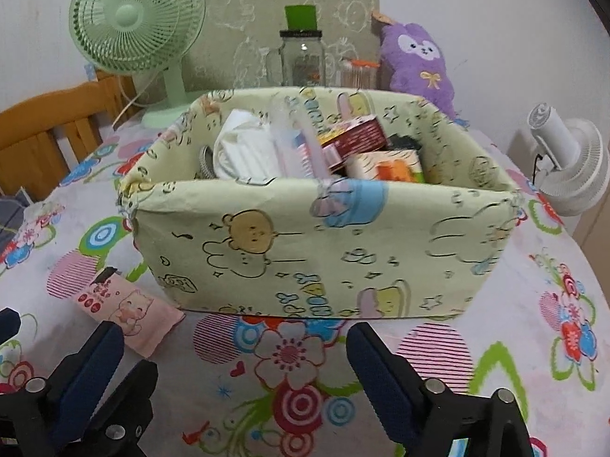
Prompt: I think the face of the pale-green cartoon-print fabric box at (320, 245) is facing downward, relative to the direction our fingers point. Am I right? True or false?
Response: true

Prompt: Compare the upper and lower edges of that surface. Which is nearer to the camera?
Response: upper

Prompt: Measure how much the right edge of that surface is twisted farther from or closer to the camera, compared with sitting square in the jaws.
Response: closer by 7°

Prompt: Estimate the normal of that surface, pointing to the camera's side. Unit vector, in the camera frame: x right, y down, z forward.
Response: x=0.04, y=0.68, z=-0.73

